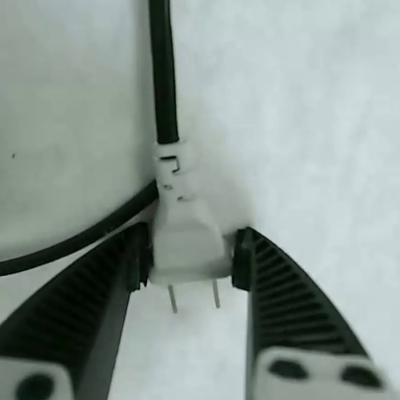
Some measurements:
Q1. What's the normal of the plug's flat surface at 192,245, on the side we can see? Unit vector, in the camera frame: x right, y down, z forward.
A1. (0.05, 0.39, -0.92)

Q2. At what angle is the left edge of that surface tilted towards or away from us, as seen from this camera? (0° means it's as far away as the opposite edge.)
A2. 2° towards

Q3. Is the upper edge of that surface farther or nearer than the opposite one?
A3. Nearer

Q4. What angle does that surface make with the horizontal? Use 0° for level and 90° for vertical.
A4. 3°

